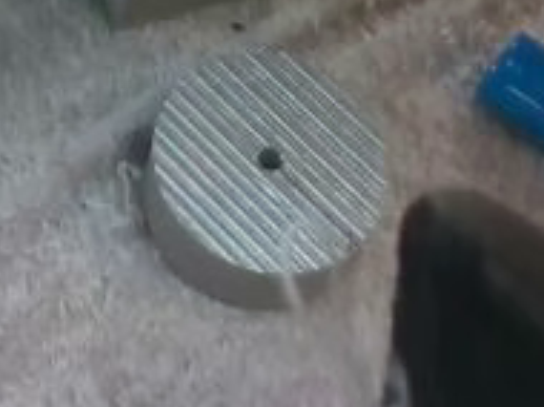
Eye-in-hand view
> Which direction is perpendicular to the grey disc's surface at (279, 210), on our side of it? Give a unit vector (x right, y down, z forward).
x=0.16, y=-0.28, z=-0.95
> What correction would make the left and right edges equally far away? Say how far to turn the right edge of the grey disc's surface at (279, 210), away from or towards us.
turn it 10° towards us
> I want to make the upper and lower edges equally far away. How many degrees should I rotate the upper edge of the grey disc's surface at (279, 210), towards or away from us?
turn it 16° towards us
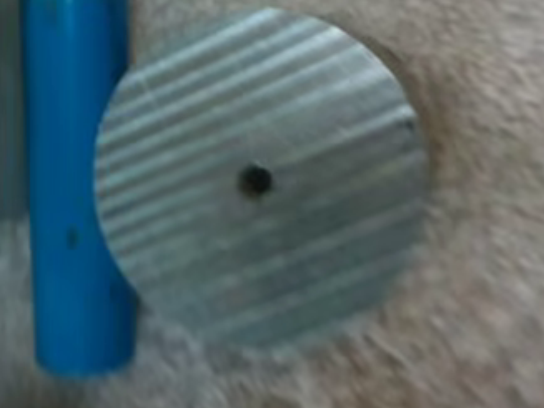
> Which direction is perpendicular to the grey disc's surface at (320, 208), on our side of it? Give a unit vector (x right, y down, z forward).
x=-0.18, y=0.13, z=-0.97
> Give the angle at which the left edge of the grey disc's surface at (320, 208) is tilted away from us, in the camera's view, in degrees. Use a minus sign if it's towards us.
8
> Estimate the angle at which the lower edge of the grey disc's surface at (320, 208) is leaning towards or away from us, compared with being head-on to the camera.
8° away
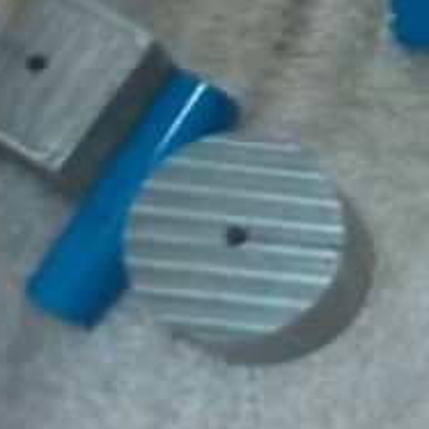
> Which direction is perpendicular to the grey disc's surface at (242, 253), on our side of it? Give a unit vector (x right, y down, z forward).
x=-0.30, y=-0.26, z=-0.92
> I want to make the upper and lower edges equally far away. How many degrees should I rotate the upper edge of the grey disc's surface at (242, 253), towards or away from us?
turn it 14° towards us
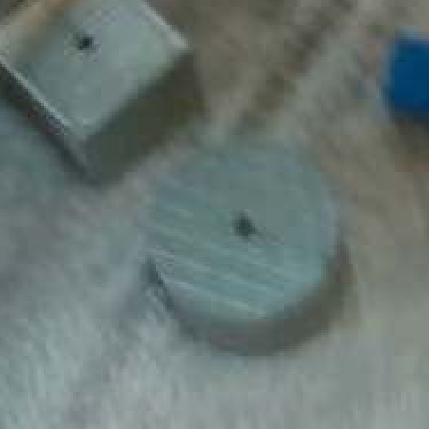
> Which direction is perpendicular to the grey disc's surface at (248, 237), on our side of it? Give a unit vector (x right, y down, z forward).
x=-0.16, y=-0.39, z=-0.91
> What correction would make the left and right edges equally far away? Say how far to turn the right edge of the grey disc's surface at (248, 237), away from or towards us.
turn it 9° away from us
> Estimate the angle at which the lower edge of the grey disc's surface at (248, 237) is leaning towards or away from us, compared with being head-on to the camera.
22° towards
